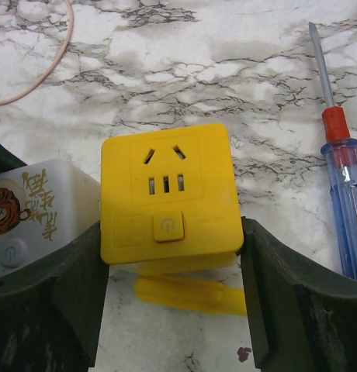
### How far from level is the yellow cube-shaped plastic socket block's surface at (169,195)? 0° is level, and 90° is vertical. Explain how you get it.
Normal (right, down, forward): [-0.17, -0.31, -0.94]
Up: [-0.21, -0.26, -0.94]
Result: 4 degrees

